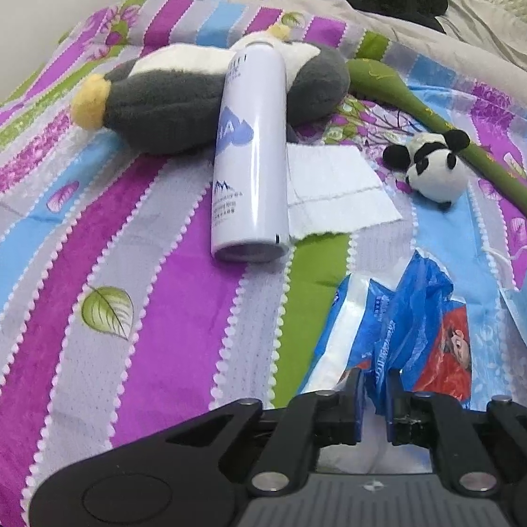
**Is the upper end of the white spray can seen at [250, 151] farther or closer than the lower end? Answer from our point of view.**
farther

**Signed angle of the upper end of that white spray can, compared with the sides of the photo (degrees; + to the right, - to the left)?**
2

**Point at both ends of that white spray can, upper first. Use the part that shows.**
[258, 41] and [251, 264]

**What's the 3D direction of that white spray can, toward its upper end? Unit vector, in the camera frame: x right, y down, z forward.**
(-0.06, -0.96, 0.27)

